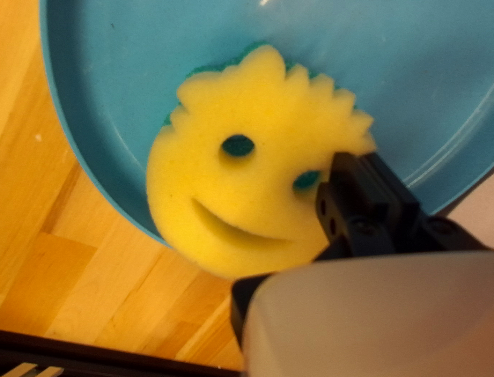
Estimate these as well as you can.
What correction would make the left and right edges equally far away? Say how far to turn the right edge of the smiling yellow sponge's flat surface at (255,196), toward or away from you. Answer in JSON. {"turn": "toward", "degrees": 9}
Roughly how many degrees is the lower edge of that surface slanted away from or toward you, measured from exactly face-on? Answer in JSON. {"direction": "away", "degrees": 25}
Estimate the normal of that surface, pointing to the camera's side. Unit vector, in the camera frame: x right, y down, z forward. [0.12, 0.41, -0.91]
